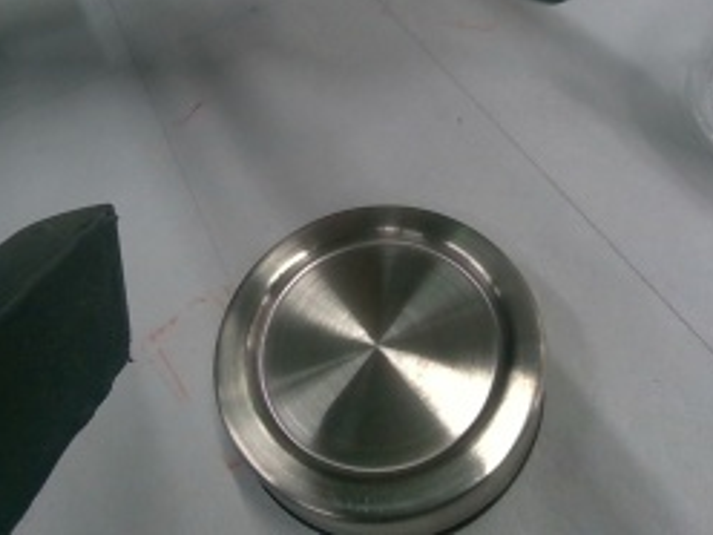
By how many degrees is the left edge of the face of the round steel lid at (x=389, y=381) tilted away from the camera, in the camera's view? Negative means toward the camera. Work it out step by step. Normal (right, down, forward): [-0.17, -0.49, -0.85]
Result: 8
